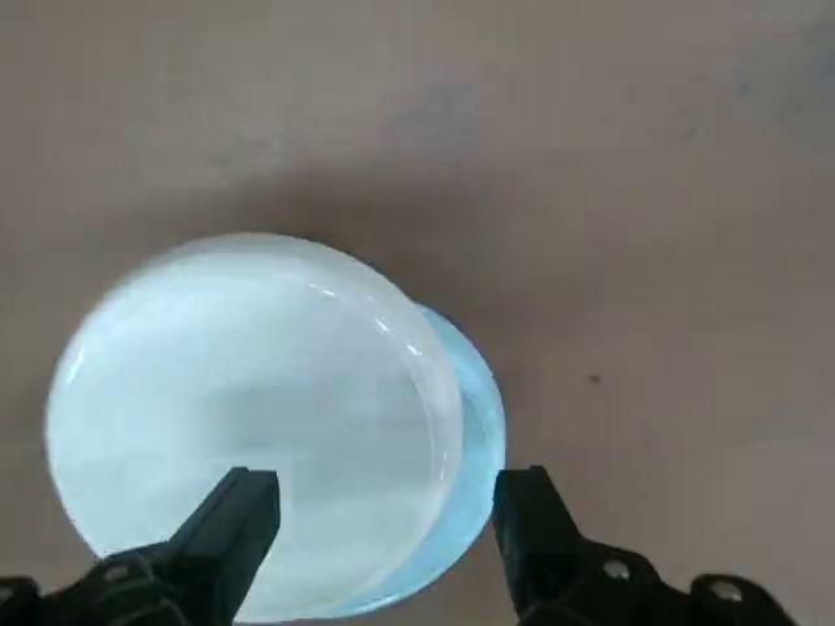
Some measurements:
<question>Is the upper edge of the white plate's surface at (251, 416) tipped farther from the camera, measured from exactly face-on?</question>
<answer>No</answer>
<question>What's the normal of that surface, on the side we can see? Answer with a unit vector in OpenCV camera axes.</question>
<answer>(0.15, 0.28, -0.95)</answer>
